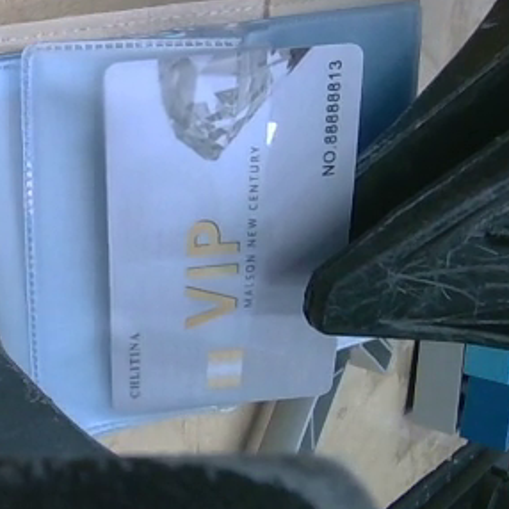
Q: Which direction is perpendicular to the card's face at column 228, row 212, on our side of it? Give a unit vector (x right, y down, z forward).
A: [0.36, 0.40, -0.84]
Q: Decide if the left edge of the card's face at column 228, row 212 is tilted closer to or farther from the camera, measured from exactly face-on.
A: closer
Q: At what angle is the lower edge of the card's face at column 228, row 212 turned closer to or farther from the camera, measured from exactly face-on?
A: 21° farther
